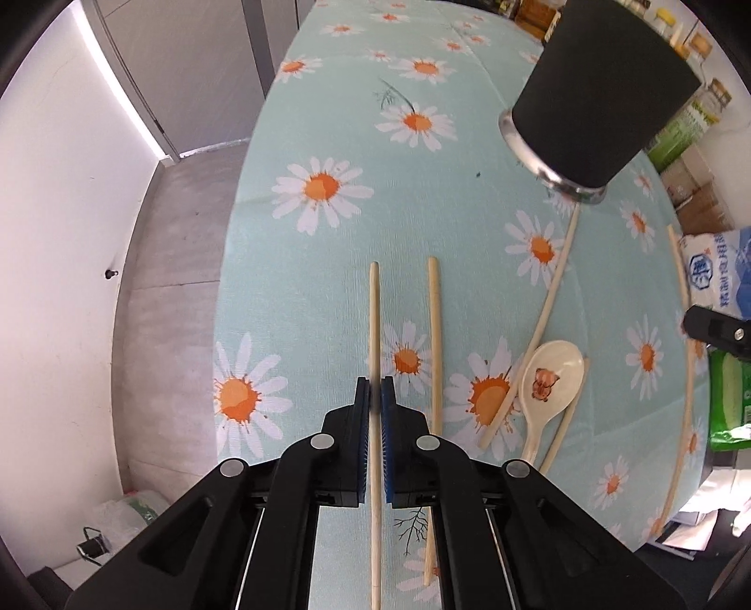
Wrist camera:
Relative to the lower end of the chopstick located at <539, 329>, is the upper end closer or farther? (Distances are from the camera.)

farther

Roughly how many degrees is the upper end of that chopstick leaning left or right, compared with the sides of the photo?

21 degrees right

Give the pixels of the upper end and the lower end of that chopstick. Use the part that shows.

<576, 203> and <481, 449>

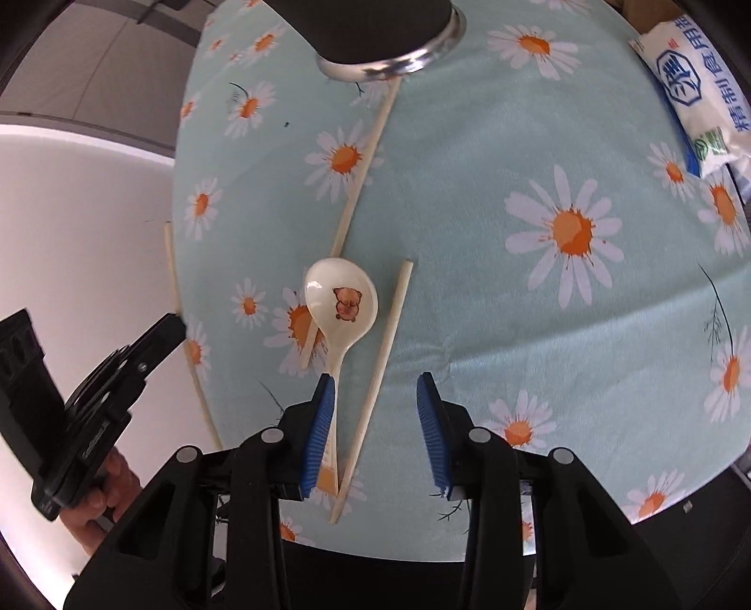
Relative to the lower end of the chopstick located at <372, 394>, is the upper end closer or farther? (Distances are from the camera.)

closer

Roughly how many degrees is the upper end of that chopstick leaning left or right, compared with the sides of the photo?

16 degrees right

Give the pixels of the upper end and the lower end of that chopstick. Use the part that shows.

<409, 260> and <332, 524>

